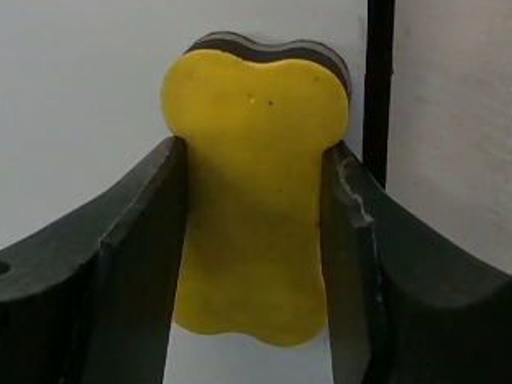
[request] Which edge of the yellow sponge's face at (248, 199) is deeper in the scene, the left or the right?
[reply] The left edge
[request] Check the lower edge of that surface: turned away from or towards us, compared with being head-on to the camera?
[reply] Away from us
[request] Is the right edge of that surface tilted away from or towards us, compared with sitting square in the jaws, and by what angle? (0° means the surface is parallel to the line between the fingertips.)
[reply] Towards us by 5 degrees
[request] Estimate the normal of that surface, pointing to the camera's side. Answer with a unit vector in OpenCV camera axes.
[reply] x=-0.12, y=0.45, z=-0.89
